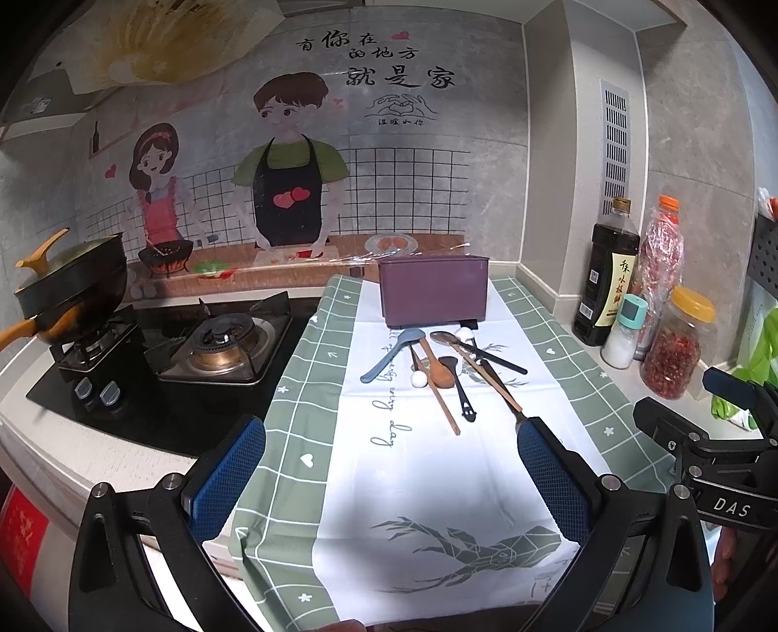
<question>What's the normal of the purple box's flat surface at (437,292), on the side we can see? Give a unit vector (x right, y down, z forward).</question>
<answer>(0.18, 0.42, -0.89)</answer>
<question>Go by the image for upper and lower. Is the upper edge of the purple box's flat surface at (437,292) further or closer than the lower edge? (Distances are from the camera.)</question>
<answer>Closer.</answer>
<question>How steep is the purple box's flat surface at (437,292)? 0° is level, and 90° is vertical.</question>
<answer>88°.</answer>
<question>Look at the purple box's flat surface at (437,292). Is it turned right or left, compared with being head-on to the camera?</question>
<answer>Right.</answer>
